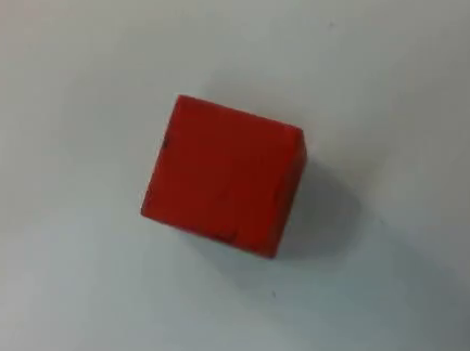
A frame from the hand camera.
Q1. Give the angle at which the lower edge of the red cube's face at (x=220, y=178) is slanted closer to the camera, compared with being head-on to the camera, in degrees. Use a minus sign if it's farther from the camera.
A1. 11

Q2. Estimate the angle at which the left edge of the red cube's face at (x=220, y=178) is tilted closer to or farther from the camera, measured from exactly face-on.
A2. 11 deg farther from the camera

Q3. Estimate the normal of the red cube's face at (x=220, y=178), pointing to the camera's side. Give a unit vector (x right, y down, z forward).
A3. [-0.16, -0.19, -0.97]

